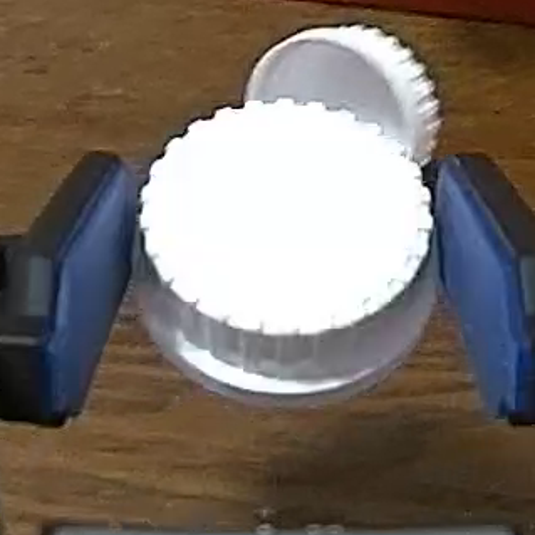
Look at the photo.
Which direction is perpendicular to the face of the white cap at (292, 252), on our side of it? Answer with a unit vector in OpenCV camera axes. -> [0.04, -0.48, -0.87]
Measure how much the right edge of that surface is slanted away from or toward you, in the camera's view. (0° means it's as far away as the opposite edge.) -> 3° away from me
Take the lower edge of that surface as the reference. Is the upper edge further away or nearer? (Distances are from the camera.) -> further away
